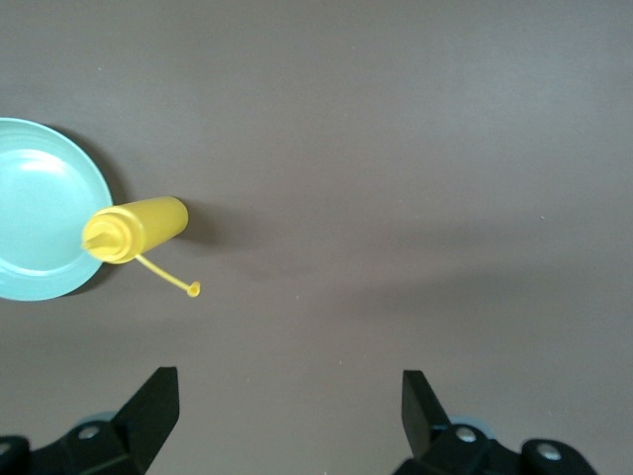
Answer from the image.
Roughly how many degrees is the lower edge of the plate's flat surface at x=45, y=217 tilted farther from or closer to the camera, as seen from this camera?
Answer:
9 deg farther
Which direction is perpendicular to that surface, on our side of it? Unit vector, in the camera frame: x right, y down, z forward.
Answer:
[0.04, 0.17, -0.98]
